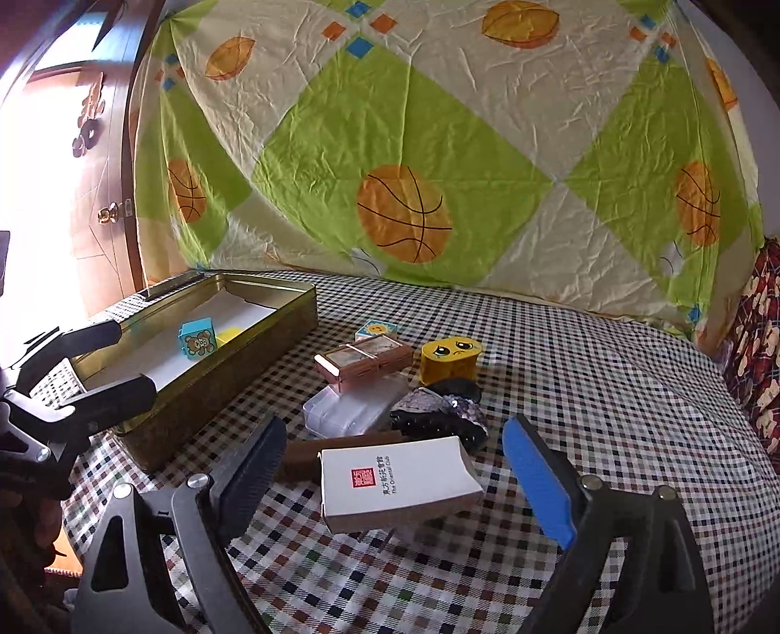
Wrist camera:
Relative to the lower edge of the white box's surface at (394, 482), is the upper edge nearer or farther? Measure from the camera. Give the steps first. Normal (right, down, forward): [0.02, -0.90, -0.44]
Result: Farther.
